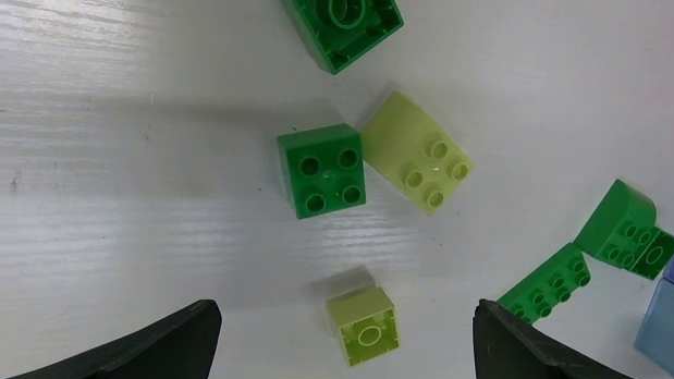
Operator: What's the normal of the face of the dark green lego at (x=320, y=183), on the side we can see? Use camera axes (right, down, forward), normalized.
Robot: (0.37, 0.38, -0.85)
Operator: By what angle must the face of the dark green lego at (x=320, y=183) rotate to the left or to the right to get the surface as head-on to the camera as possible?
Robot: turn it 21° to the left
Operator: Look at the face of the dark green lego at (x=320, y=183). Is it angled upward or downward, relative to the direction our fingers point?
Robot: upward
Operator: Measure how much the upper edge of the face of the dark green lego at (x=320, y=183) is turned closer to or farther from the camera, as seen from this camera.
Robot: 23° closer to the camera
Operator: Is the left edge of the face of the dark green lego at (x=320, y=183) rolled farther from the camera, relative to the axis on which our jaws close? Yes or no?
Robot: no
